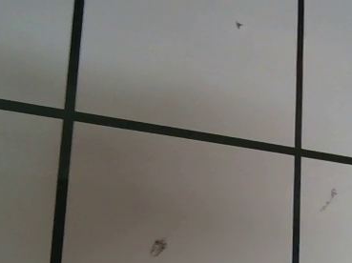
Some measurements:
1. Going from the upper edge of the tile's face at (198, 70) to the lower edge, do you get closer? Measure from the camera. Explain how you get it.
Normal (right, down, forward): (0.19, -0.32, -0.93)
Result: yes
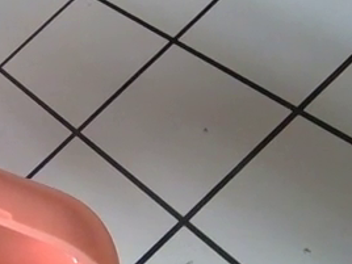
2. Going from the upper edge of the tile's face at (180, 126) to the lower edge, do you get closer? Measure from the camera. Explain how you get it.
Normal (right, down, forward): (-0.10, -0.49, -0.87)
Result: yes
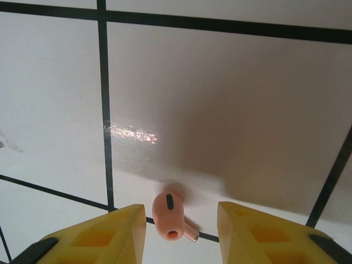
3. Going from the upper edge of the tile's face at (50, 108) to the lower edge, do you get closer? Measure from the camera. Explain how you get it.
Normal (right, down, forward): (-0.26, 0.38, -0.89)
Result: no
